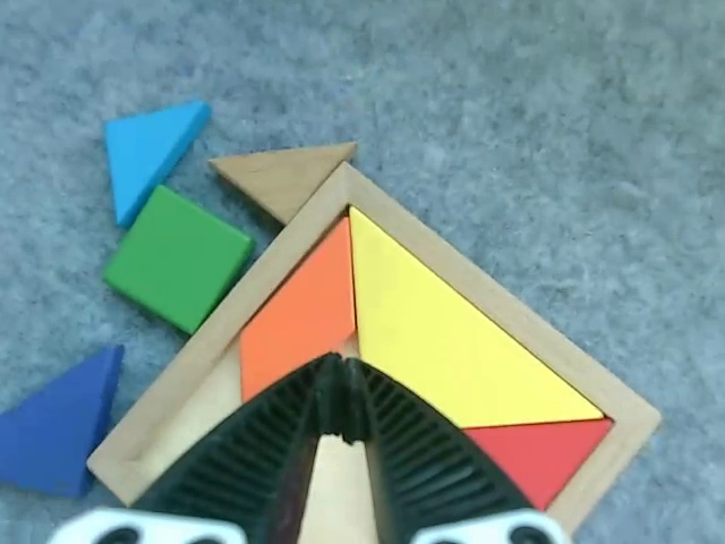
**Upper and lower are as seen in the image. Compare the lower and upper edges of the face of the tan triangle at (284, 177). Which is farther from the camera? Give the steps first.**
Normal (right, down, forward): x=-0.05, y=-0.15, z=-0.99
Result: the upper edge

